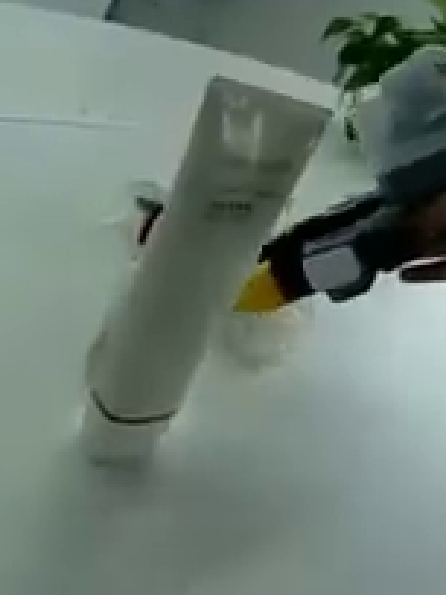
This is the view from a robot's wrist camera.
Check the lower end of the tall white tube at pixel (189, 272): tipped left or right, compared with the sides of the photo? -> Left.
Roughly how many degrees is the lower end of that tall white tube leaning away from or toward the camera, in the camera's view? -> 31° away from the camera.
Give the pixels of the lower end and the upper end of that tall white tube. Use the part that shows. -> (100, 460) and (280, 85)
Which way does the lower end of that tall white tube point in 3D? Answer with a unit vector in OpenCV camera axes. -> (-0.41, 0.78, 0.47)
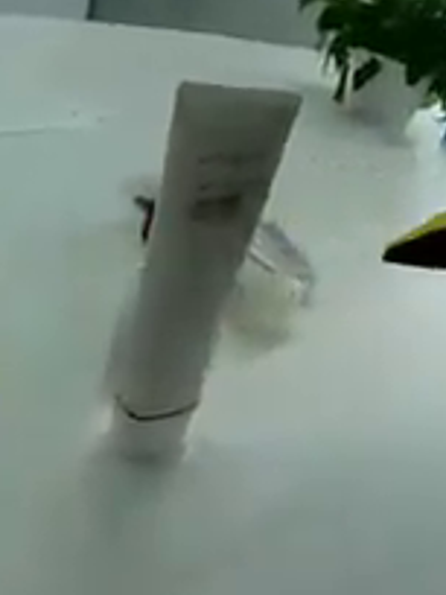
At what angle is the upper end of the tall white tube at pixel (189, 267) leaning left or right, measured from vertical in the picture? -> 14° right.
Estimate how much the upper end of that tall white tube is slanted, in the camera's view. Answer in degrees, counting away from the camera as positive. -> -33
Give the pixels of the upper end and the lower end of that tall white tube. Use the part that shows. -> (238, 78) and (141, 457)
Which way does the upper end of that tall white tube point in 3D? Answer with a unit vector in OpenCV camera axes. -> (0.24, -0.82, -0.52)
